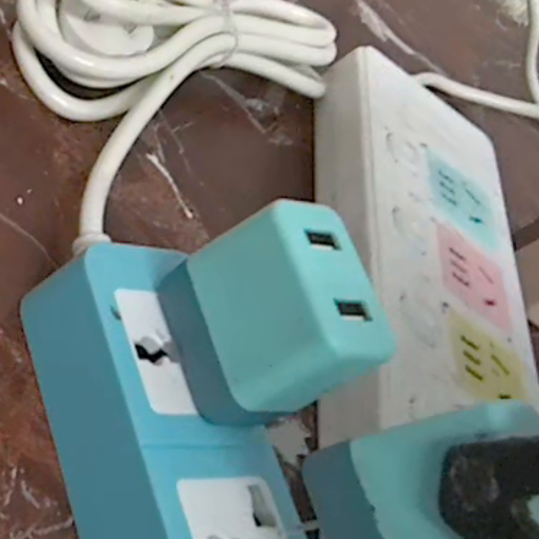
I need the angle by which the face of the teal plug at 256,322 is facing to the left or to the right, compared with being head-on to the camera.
37° left
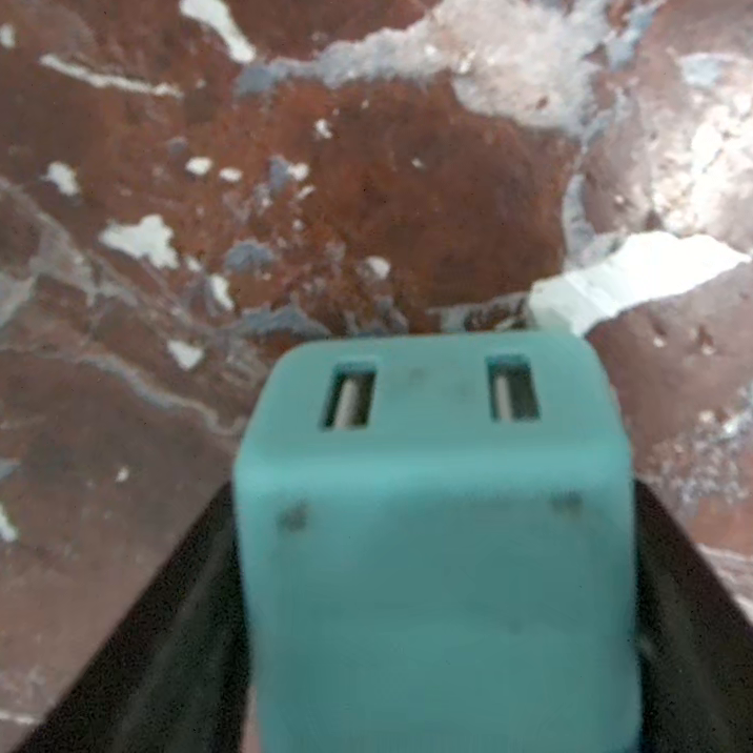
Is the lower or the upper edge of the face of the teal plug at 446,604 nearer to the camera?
upper
